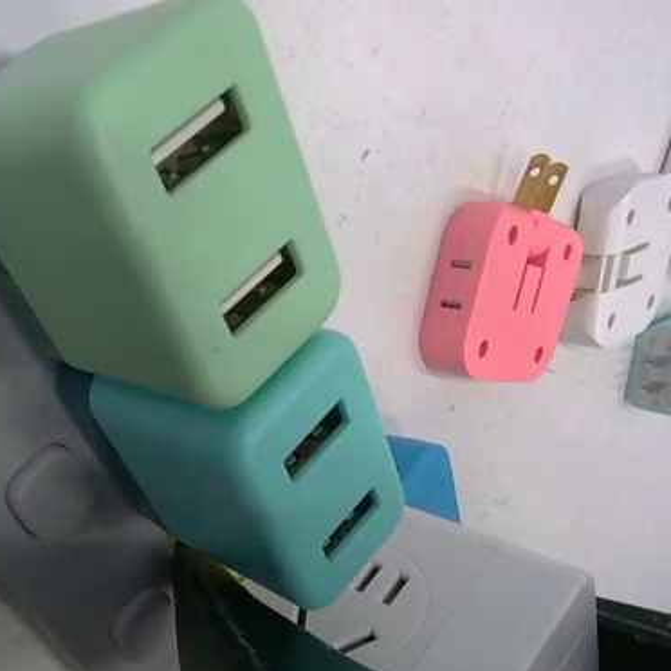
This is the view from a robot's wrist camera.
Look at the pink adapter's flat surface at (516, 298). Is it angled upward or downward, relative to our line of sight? down
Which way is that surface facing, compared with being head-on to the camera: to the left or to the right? right
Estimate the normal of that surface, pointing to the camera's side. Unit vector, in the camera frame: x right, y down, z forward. x=0.78, y=0.16, z=-0.60
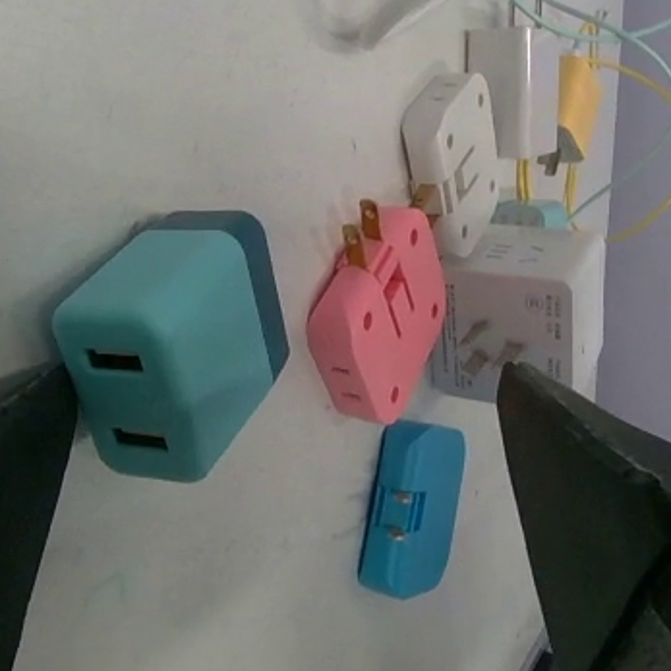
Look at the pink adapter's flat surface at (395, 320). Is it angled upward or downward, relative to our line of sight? down
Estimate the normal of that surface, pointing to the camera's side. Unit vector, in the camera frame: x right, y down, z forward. x=0.86, y=0.12, z=-0.49
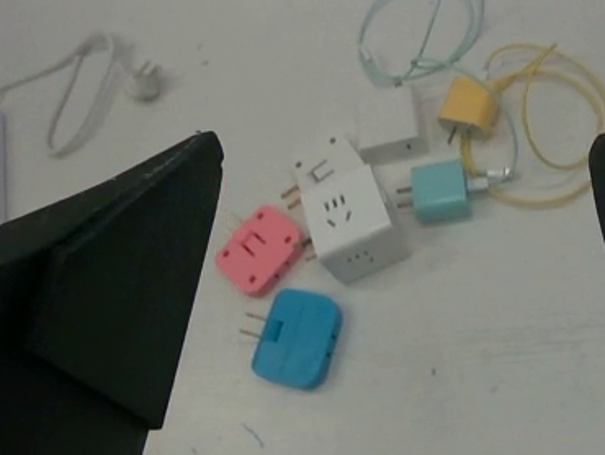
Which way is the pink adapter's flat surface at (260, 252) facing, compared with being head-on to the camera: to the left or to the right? left
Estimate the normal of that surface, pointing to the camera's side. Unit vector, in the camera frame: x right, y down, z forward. x=-0.38, y=-0.39, z=-0.84
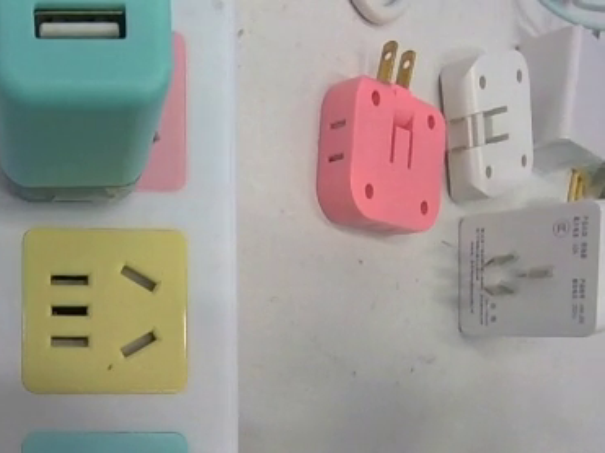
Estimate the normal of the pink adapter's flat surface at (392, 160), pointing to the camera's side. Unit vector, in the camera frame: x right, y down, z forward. x=0.77, y=-0.10, z=-0.63
